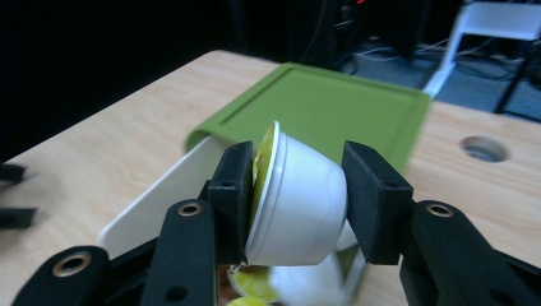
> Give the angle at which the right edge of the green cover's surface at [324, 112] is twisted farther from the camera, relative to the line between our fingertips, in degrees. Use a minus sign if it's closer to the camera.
-5
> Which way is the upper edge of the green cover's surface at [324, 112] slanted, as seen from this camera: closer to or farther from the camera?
Farther
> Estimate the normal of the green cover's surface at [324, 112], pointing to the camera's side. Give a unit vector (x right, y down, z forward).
(-0.07, -0.75, -0.66)
